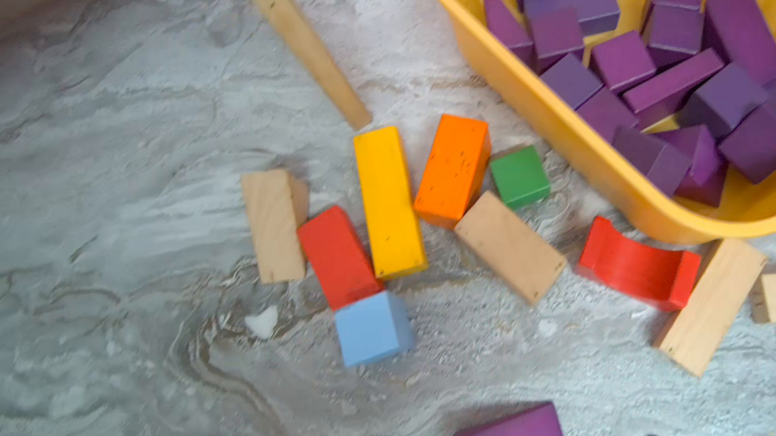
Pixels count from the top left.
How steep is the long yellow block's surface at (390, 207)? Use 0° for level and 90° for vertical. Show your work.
Normal (right, down, forward): [-0.35, -0.30, -0.89]
Up: [-0.35, -0.31, -0.88]
Result: 0 degrees
